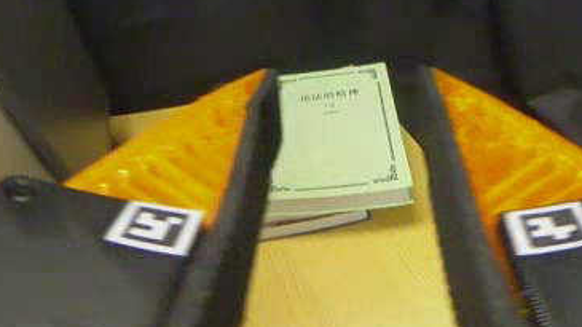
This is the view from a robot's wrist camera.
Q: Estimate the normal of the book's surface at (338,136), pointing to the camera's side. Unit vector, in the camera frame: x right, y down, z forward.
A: (-0.28, -0.49, -0.83)
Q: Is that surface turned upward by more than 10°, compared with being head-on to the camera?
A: yes
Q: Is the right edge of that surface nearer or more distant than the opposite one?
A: nearer
